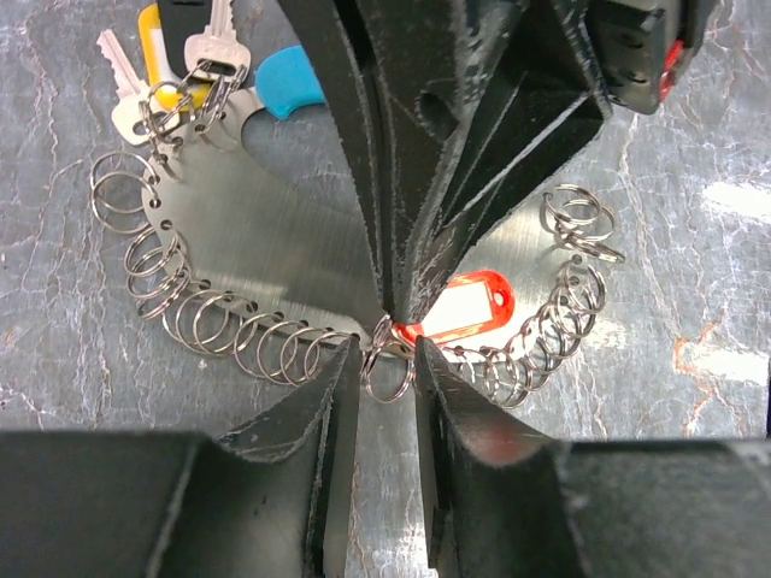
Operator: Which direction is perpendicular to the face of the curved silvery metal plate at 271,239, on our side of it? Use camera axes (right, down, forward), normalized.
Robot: (0.07, -0.19, -0.98)
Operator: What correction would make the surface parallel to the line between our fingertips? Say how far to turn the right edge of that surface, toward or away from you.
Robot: turn it 5° toward me
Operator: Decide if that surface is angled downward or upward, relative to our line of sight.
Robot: up
